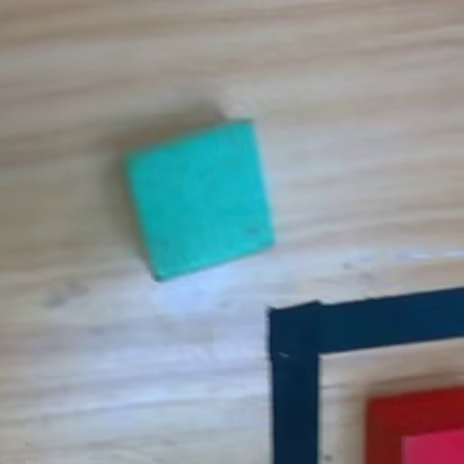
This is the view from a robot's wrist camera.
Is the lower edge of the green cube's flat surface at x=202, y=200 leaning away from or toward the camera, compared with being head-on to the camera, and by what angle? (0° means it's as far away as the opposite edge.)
away by 4 deg

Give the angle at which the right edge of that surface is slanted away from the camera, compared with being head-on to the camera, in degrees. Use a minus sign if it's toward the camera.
8

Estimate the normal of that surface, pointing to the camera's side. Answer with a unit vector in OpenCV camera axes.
x=0.18, y=0.11, z=-0.98

